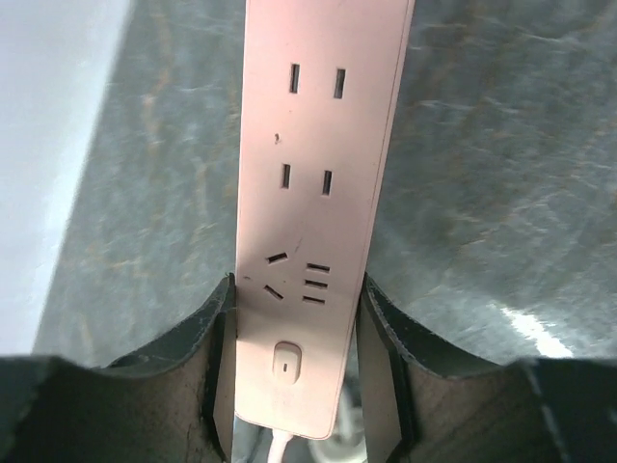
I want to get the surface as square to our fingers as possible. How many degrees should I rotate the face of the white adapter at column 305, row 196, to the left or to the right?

Turn it 11° to the right.

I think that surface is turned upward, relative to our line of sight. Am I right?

No.

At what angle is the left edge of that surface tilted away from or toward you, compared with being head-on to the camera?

10° away from me.

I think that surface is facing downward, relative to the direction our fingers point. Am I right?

No.

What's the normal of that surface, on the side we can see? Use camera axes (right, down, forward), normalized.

(-0.16, 0.38, -0.91)

